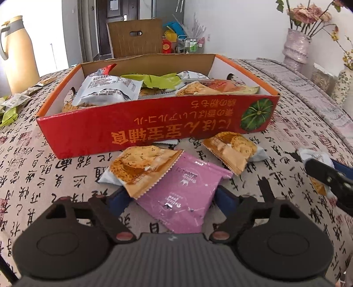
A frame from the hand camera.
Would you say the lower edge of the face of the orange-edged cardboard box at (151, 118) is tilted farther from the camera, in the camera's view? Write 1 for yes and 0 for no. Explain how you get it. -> Normal (right, down, forward): [0.25, 0.71, -0.66]
Result: 1
